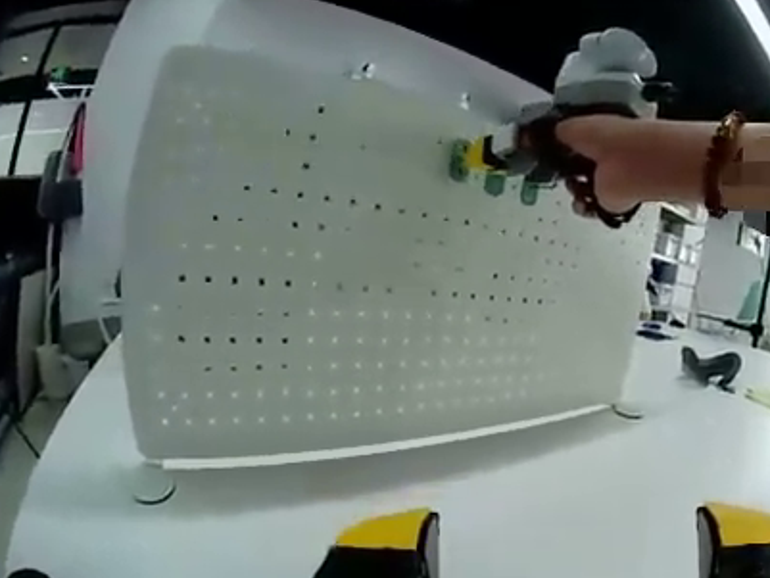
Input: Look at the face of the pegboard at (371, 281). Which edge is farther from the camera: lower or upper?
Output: Lower
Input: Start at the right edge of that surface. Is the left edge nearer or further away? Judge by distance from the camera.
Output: Nearer
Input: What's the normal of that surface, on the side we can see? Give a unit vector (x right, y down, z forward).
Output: x=0.35, y=0.17, z=-0.92
